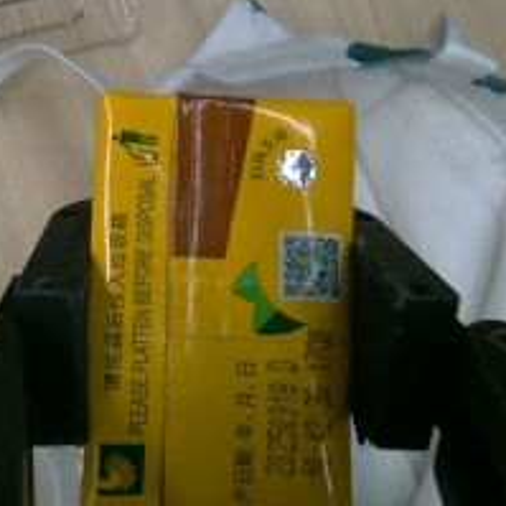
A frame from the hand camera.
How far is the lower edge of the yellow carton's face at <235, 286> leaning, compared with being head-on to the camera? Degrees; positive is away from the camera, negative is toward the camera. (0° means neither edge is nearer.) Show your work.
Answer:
Normal (right, down, forward): [0.25, -0.05, -0.97]
Result: 0
